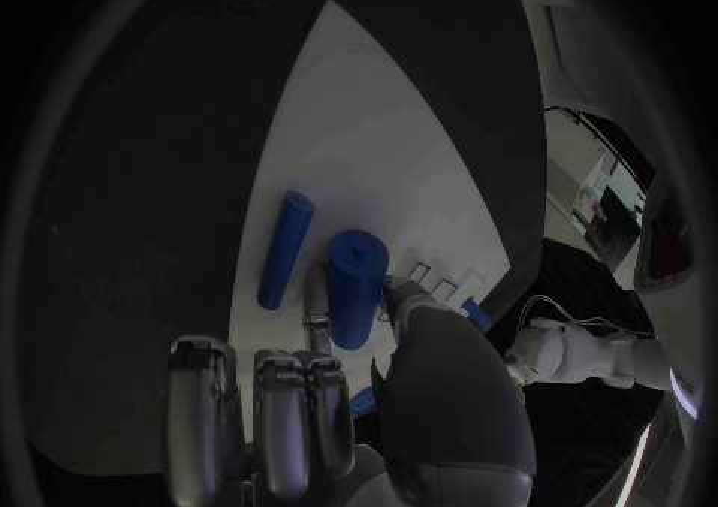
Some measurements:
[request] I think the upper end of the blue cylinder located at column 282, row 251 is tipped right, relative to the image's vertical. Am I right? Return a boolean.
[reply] true
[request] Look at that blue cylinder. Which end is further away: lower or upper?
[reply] the lower end
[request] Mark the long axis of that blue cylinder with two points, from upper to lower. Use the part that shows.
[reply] column 302, row 195 and column 265, row 308
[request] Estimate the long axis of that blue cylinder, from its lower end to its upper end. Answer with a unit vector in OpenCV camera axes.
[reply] (0.52, -0.78, -0.34)
